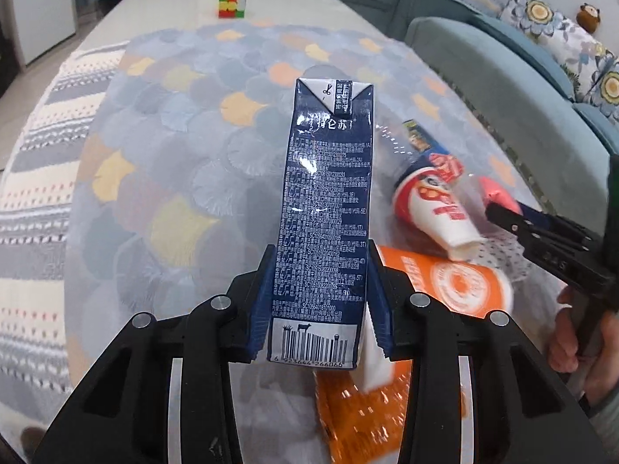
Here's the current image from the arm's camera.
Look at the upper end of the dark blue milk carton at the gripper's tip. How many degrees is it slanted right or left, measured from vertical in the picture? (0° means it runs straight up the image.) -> Right by 5 deg
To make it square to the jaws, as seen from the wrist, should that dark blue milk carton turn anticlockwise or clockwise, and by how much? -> Turn it anticlockwise by 5 deg
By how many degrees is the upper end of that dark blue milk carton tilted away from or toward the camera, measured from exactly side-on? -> Away by 6 deg
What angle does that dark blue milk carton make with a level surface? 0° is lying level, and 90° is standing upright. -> 26 deg
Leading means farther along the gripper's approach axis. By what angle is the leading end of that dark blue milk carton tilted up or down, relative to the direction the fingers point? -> Up by 62 deg
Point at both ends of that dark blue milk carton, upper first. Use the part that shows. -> (334, 79) and (311, 367)
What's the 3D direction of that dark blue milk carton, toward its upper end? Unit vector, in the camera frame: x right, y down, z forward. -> [0.09, -1.00, 0.04]
